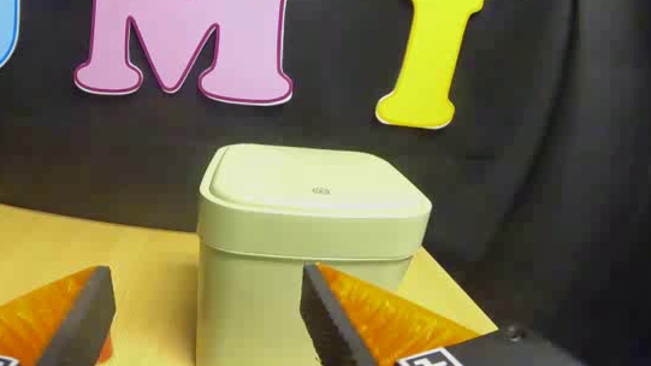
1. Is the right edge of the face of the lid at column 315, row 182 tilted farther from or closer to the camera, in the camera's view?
farther
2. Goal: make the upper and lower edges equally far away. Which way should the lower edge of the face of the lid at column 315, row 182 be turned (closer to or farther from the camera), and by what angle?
turn it farther from the camera by 70°
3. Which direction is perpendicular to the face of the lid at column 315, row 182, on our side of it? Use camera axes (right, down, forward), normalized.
x=0.14, y=-0.93, z=-0.34
